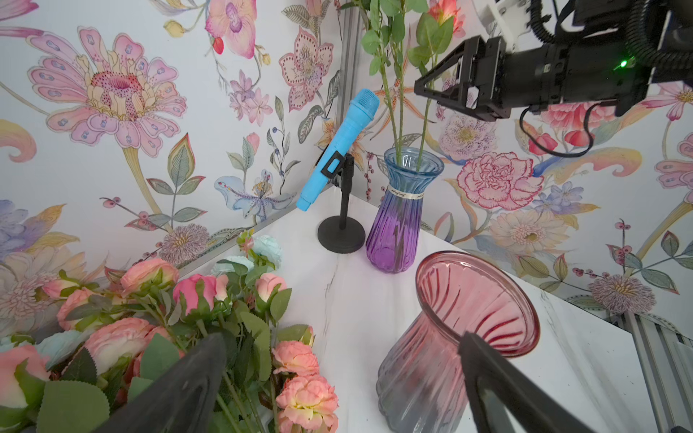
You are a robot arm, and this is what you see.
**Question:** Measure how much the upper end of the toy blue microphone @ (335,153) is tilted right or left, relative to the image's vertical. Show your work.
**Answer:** Ends: upper (373,93); lower (299,209)
Result: Right by 32°.

